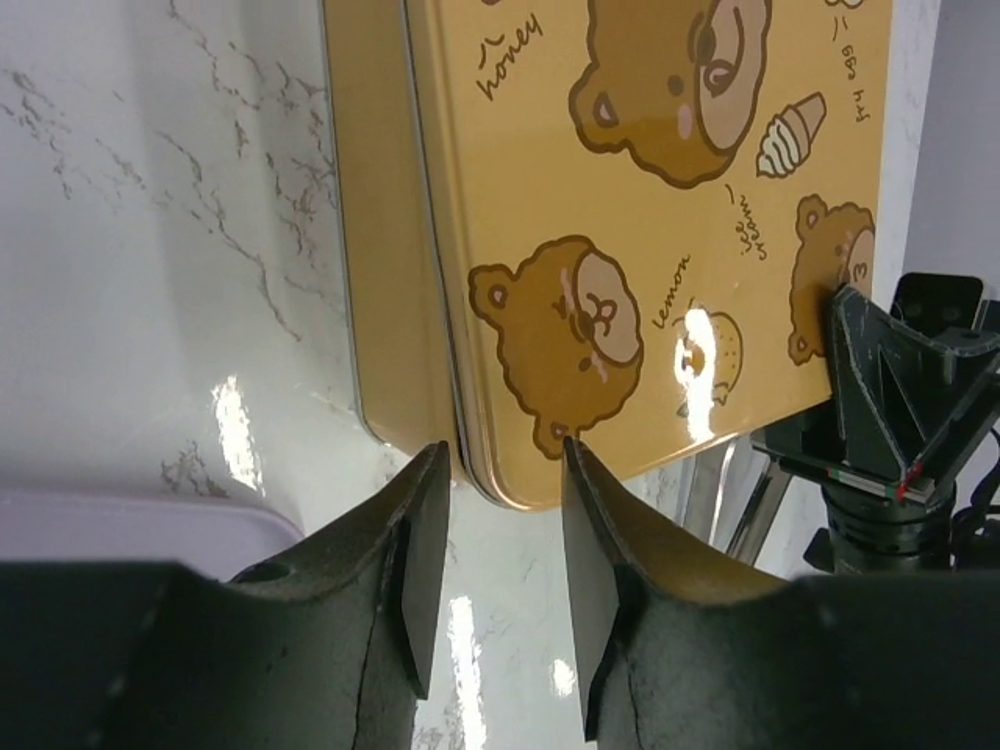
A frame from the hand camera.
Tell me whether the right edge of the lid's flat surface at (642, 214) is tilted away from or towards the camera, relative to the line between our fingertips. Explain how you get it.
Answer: Normal (right, down, forward): (0.49, 0.19, -0.85)
Line between the fingertips: (1.00, -0.01, -0.02)
Result: Away.
